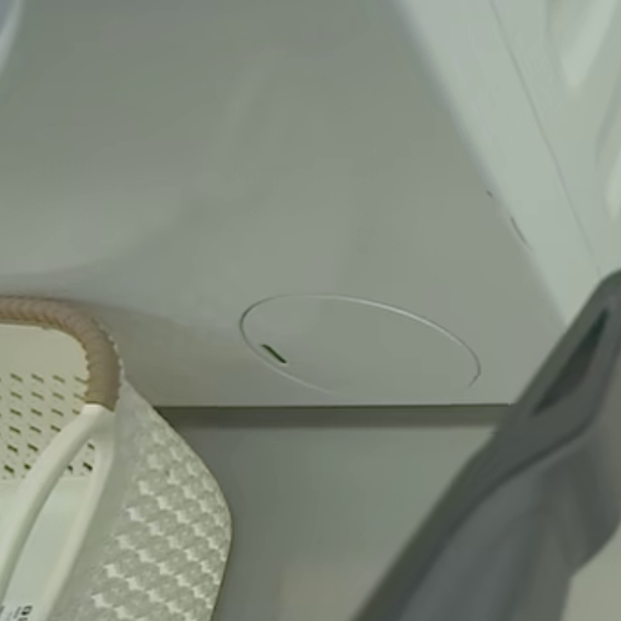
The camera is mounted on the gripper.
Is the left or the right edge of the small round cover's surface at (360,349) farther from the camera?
left
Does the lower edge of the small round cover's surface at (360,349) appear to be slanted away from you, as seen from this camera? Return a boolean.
true
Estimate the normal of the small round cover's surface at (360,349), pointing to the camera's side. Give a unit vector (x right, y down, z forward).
[-0.30, 0.84, -0.46]
